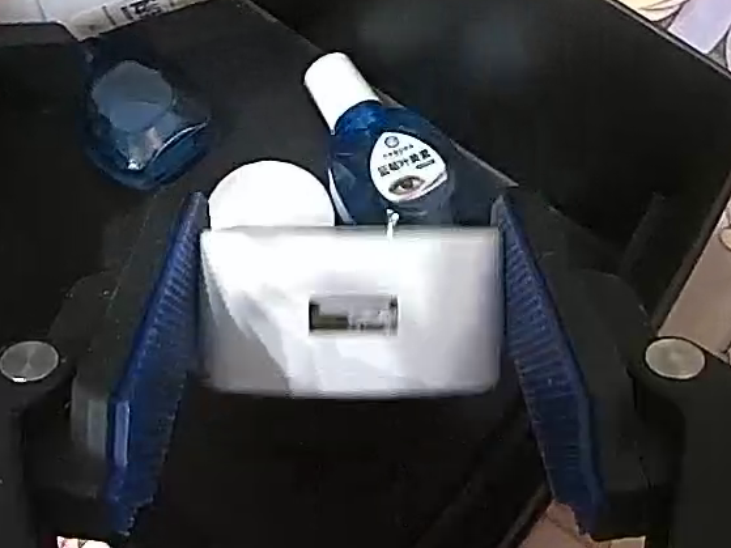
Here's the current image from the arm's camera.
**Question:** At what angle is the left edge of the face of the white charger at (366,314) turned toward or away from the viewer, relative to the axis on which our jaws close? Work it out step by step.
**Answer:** Normal (right, down, forward): [0.05, 0.13, -0.99]
Line between the fingertips: [1.00, 0.00, 0.02]
Result: toward the viewer by 1 degree

